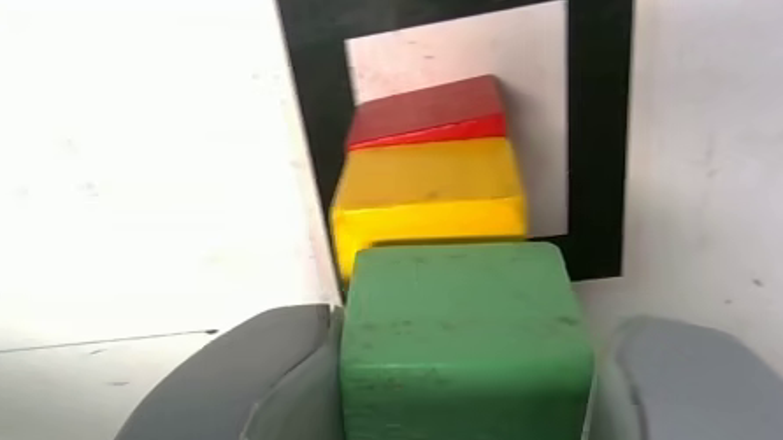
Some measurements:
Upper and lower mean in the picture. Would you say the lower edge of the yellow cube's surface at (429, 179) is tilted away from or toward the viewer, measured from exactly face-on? toward
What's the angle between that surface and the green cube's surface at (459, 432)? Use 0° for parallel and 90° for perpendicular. 85°
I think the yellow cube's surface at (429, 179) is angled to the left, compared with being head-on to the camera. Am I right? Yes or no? yes
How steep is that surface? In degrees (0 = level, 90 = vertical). 89°
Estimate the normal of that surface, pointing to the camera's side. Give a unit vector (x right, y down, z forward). (-0.09, -0.91, -0.41)
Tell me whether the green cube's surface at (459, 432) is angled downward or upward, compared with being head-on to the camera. down
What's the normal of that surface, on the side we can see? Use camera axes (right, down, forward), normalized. (-0.01, 0.33, -0.95)
